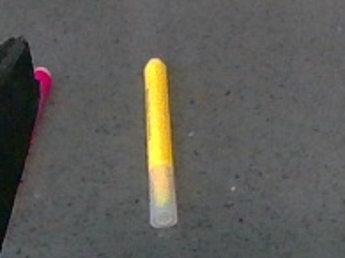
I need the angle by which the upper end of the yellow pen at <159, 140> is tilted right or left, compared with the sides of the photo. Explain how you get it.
Ends: upper <154, 59>; lower <164, 227>
Result: left by 4 deg
